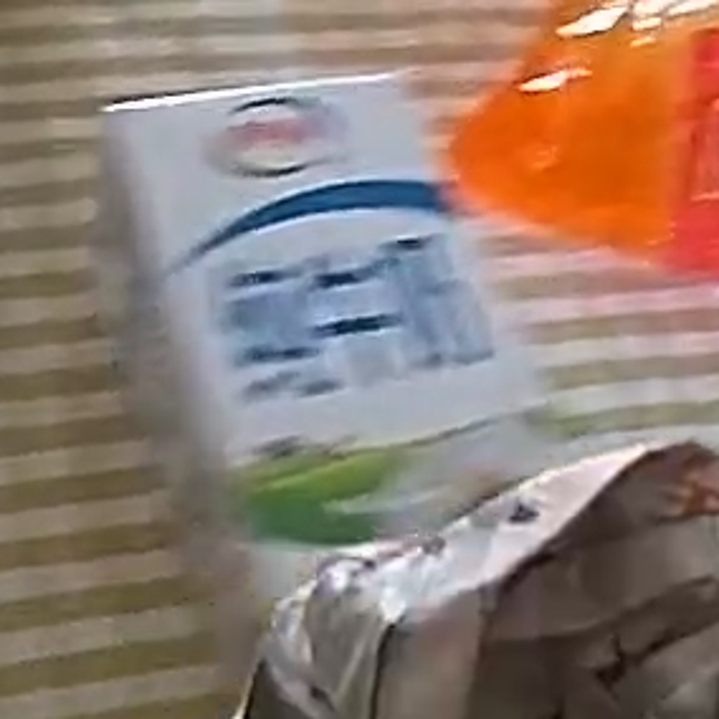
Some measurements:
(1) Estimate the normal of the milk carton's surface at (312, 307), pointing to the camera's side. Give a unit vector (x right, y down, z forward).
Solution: [0.22, -0.57, -0.80]
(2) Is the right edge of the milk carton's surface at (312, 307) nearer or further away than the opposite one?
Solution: further away
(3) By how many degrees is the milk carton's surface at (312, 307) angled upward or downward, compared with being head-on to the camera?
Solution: 37 deg upward
